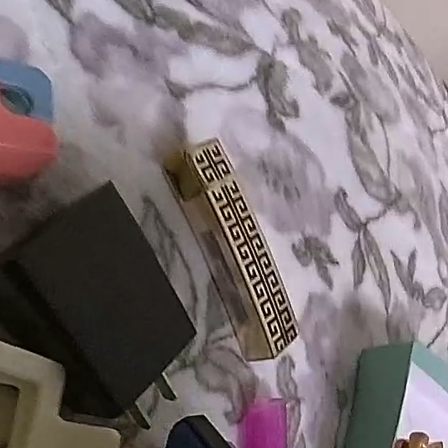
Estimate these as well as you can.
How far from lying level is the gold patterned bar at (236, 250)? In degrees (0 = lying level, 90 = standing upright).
1°
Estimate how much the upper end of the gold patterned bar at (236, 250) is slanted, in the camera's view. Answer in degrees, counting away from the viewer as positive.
-6
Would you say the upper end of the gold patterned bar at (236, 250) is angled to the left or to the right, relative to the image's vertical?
to the left
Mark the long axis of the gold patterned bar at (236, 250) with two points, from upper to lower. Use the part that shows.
(187, 147) and (276, 356)
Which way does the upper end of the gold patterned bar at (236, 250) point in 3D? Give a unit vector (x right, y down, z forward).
x=-0.42, y=-0.91, z=-0.05
